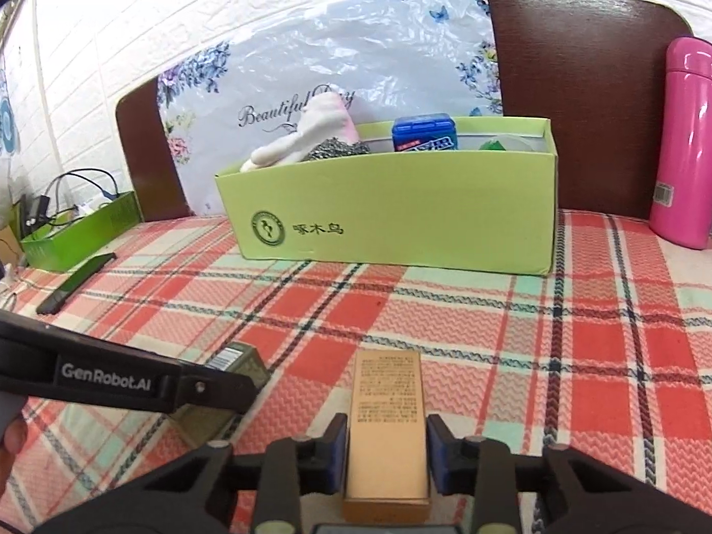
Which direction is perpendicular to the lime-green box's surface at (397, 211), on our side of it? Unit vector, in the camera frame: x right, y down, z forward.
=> [-0.41, 0.53, -0.74]
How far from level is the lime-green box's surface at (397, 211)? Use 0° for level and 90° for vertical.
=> 89 degrees.
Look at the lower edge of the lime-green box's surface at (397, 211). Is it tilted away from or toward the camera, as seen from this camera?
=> Away.
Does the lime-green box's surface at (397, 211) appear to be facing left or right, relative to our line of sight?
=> Left.
